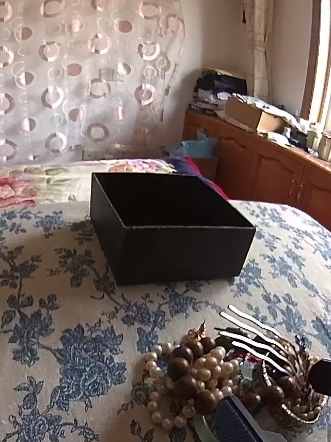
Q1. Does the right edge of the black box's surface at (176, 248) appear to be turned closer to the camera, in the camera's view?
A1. No.

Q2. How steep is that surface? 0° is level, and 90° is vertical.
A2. 89°.

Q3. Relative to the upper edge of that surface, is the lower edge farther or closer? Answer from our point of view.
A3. Farther.

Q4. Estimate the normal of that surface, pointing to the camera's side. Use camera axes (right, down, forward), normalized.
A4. [0.36, 0.48, -0.80]

